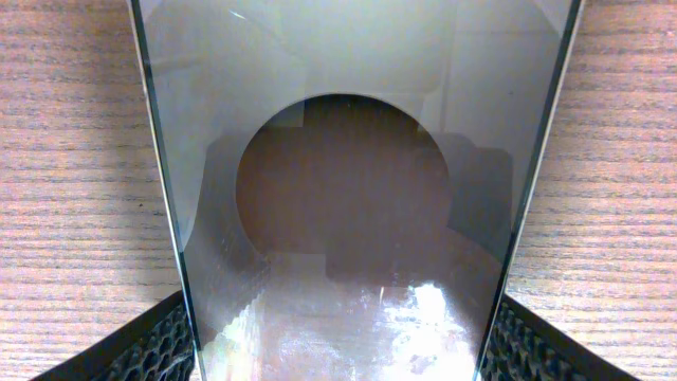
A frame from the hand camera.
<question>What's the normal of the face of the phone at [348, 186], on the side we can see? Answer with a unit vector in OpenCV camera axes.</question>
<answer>[-0.03, 0.41, -0.91]</answer>
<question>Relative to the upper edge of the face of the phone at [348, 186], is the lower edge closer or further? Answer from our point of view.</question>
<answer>Further</answer>
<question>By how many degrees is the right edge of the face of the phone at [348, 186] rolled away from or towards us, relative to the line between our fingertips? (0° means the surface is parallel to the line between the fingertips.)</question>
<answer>1° towards</answer>
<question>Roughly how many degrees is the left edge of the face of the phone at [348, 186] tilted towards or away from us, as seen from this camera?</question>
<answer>0°</answer>
